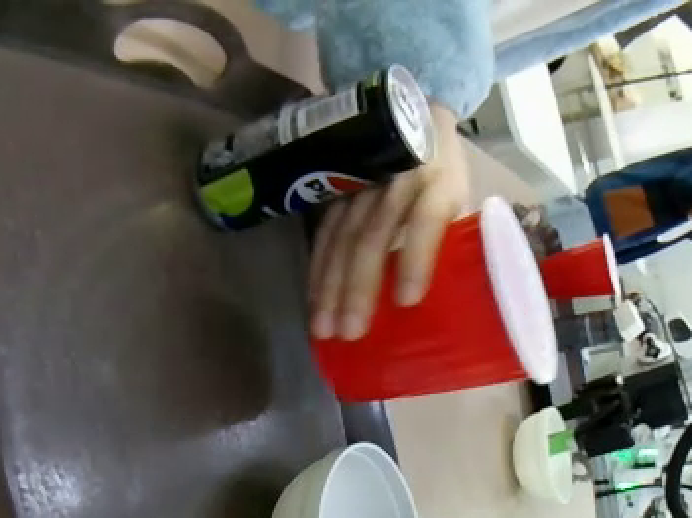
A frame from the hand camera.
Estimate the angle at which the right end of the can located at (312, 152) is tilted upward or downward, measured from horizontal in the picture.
22 degrees up.
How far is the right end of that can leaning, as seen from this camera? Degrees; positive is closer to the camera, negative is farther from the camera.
23
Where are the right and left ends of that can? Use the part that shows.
(429, 108) and (198, 203)
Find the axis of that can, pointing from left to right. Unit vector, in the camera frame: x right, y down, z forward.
x=0.87, y=-0.30, z=-0.38
